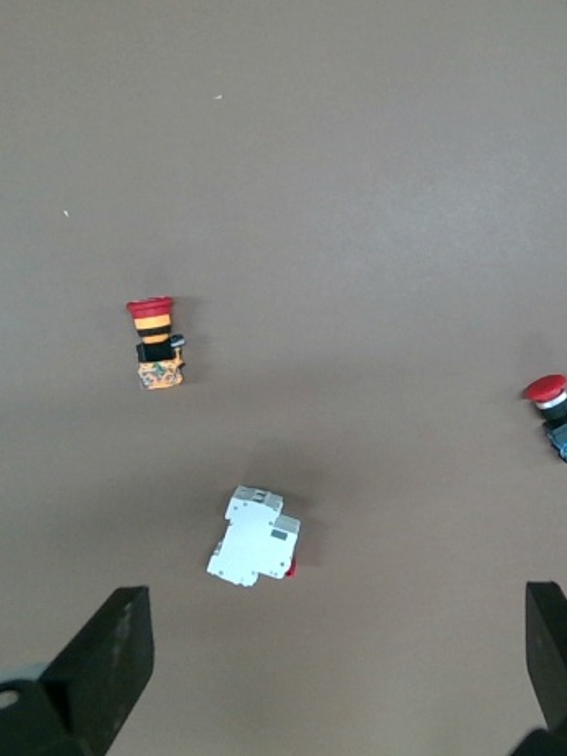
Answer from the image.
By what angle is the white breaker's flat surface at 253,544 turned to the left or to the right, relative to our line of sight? Left by 9 deg.
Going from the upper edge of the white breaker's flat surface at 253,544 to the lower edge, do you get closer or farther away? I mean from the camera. Farther away.
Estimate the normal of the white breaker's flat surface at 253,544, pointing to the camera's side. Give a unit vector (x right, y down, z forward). [-0.11, 0.13, -0.99]
